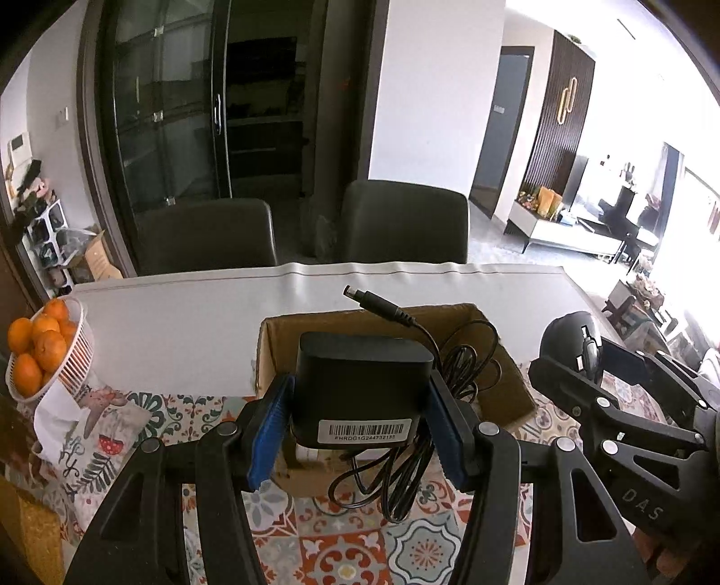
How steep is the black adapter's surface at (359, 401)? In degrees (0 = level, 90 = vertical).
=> 56°
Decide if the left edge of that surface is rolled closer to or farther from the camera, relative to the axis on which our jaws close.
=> Closer to the camera
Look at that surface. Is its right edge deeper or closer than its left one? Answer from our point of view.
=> Deeper
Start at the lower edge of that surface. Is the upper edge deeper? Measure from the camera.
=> No
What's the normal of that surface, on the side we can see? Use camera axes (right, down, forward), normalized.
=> x=0.18, y=0.13, z=-0.98
